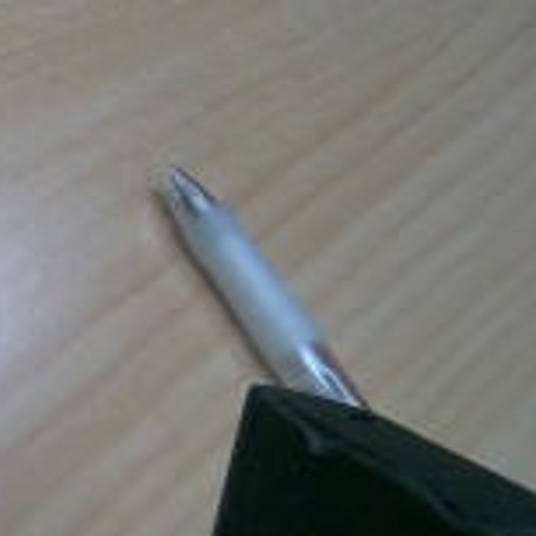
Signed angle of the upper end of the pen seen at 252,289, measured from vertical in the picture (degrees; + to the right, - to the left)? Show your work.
Ends: upper 167,171; lower 341,414
Result: -36
